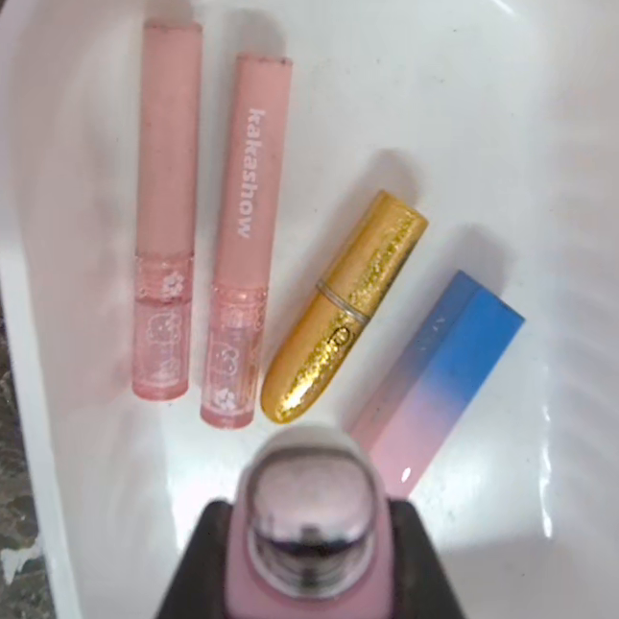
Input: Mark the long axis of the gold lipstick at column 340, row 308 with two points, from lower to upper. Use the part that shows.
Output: column 276, row 422 and column 402, row 201
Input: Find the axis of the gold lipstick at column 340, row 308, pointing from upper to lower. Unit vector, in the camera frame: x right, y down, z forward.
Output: [-0.52, 0.83, 0.19]
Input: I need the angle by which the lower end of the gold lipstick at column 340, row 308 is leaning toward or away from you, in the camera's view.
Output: Away from me by 10°
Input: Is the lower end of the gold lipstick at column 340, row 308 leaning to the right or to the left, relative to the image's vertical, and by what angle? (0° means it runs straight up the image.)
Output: To the left by 30°
